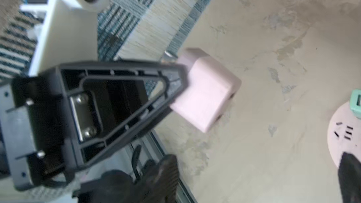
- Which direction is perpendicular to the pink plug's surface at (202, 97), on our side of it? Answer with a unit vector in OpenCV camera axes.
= [-0.47, 0.20, -0.86]
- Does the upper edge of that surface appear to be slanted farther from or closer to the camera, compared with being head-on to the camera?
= Closer
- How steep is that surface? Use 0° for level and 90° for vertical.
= 36°
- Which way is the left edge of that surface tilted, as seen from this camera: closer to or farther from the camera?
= Farther
